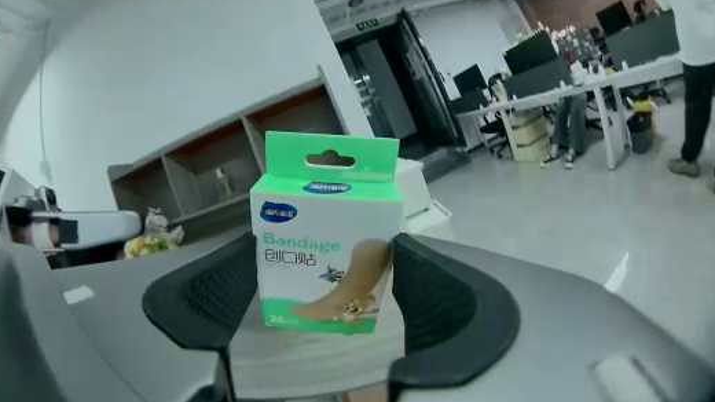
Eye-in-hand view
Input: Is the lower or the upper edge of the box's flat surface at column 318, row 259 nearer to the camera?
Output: The upper edge
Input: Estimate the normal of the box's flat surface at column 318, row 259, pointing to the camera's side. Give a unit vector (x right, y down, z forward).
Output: [0.14, 0.42, -0.89]
